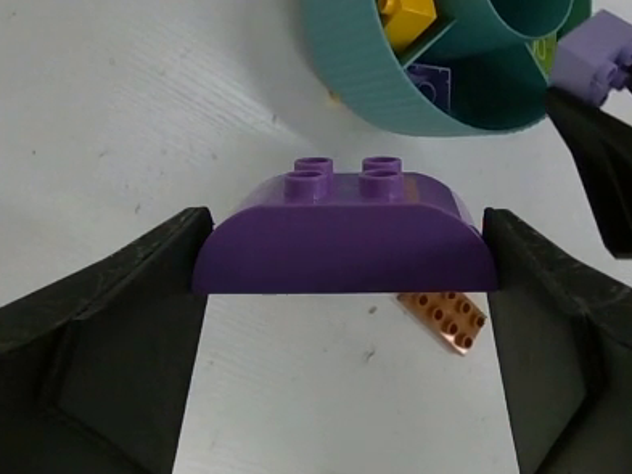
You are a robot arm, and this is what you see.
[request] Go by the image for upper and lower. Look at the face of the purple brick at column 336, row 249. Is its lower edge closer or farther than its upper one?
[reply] farther
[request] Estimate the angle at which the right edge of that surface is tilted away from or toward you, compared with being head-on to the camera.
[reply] toward me by 4 degrees
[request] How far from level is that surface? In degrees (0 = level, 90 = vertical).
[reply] 34 degrees
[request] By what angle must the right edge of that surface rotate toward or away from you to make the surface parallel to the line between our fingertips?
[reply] turn it away from me by 1 degree
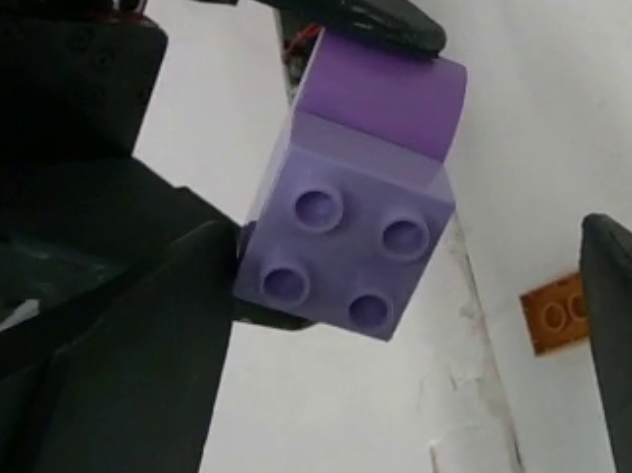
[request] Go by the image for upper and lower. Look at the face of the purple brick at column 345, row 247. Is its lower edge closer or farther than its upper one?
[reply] farther
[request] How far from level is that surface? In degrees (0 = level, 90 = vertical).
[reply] 53 degrees
